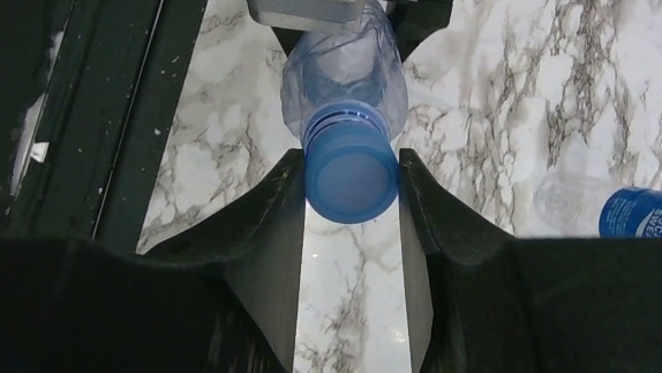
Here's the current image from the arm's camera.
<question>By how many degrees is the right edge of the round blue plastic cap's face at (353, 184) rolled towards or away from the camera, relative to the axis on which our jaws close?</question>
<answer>9° away</answer>
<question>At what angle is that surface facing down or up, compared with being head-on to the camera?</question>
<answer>28° down</answer>
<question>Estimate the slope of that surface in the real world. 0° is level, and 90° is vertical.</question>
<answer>20°</answer>
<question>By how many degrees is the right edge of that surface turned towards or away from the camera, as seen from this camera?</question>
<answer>8° away</answer>
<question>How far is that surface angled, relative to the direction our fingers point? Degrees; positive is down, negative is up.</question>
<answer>-32</answer>
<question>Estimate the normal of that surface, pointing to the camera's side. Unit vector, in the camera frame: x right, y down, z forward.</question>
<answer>(0.07, 0.47, -0.88)</answer>
